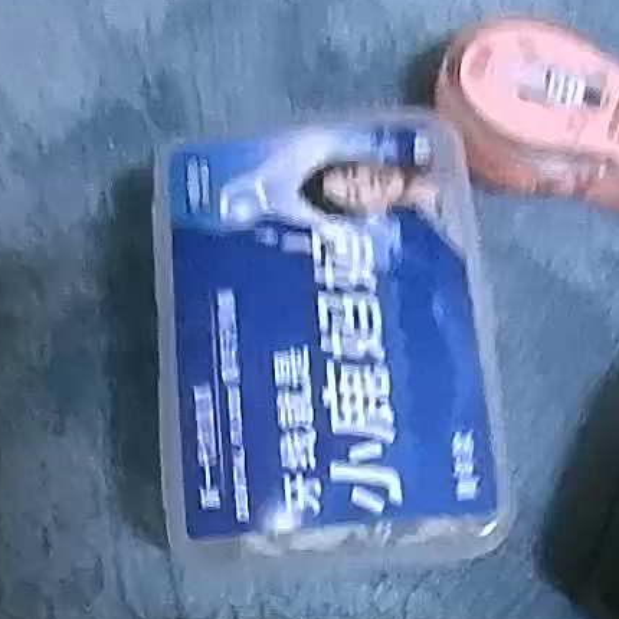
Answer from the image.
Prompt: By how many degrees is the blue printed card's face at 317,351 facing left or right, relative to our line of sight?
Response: 3 degrees left

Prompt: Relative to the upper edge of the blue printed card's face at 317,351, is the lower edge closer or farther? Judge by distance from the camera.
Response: Closer

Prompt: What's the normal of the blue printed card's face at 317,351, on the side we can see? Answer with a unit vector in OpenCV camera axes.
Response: x=-0.05, y=-0.40, z=-0.91

